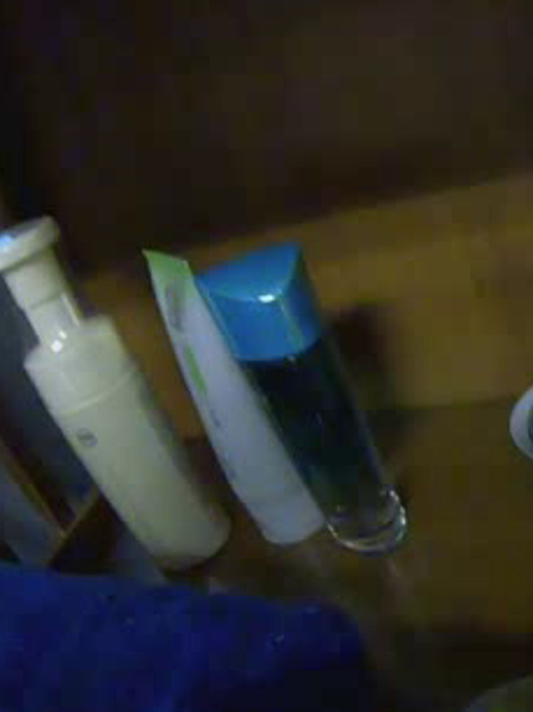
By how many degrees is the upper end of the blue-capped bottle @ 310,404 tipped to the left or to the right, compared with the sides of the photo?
26 deg to the left

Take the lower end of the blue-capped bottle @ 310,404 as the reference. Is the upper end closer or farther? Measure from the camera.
closer

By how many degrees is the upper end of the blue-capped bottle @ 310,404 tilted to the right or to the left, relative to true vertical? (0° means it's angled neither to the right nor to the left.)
1 deg to the right

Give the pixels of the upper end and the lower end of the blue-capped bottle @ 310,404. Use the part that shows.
242,255 and 387,550

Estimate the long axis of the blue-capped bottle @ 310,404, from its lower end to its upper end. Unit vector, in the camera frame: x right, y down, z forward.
[-0.37, -0.84, -0.40]

